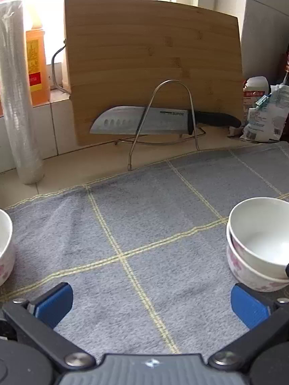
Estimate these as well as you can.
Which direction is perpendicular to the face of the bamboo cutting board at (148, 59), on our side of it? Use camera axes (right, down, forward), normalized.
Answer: [0.44, 0.28, -0.85]
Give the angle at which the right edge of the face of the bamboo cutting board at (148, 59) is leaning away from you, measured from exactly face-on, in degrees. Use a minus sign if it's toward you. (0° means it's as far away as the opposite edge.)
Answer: 27
